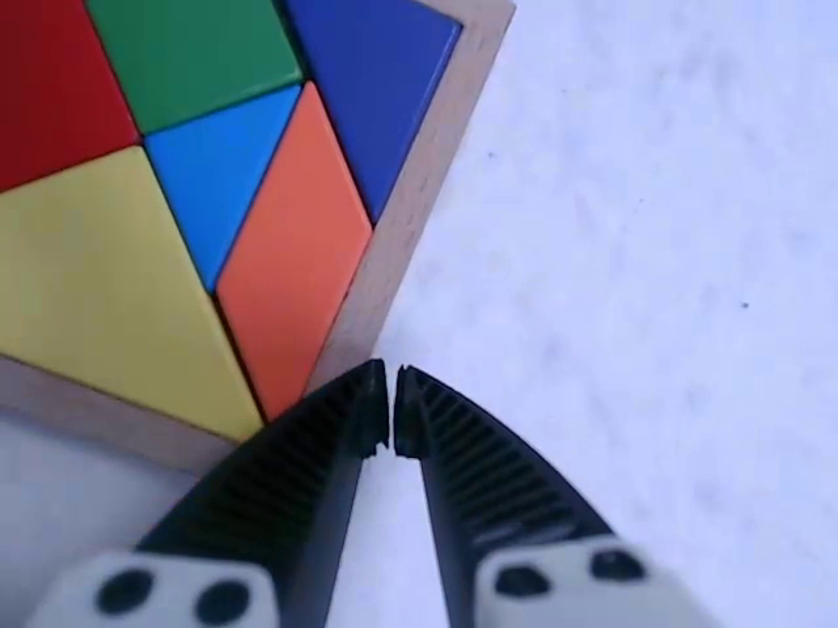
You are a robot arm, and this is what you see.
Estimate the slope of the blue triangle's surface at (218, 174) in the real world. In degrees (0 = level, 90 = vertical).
3 degrees
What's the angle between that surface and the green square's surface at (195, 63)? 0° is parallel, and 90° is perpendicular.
2 degrees
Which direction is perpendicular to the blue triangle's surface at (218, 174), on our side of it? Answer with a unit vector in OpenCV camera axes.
x=0.03, y=-0.01, z=-1.00
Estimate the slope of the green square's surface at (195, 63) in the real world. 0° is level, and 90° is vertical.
2 degrees
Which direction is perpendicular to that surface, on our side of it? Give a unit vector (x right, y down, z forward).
x=0.04, y=-0.03, z=-1.00
